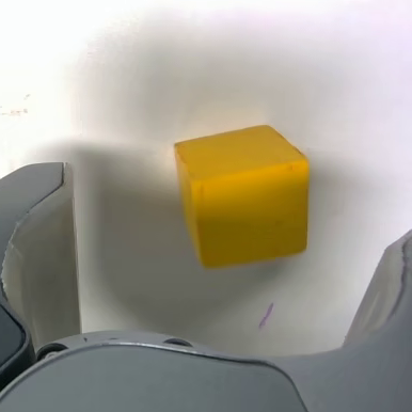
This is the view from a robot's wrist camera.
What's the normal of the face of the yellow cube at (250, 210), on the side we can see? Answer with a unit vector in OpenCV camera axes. x=0.22, y=0.43, z=-0.87
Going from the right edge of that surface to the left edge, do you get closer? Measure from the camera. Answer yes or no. Yes.
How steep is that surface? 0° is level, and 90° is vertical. 3°.
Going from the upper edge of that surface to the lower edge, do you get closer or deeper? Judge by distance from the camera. Deeper.
